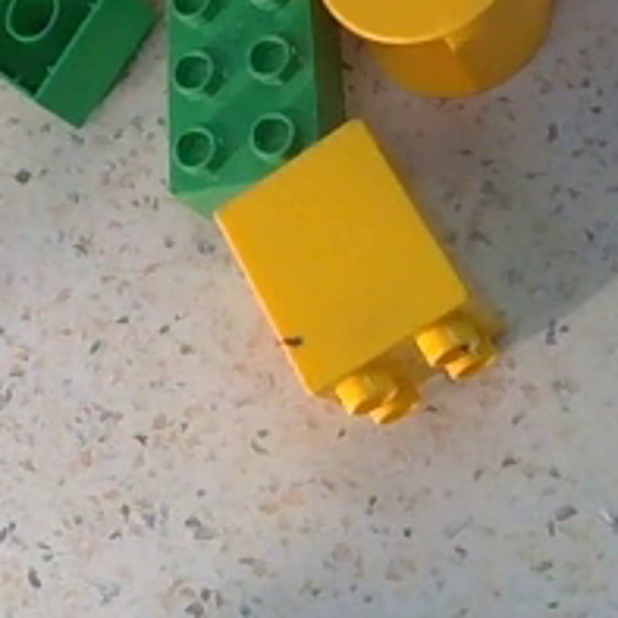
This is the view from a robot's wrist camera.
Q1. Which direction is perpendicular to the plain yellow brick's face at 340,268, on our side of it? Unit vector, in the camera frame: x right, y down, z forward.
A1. (-0.32, -0.18, -0.93)

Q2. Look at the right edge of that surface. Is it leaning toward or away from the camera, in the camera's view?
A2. toward

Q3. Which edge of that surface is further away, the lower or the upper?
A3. upper

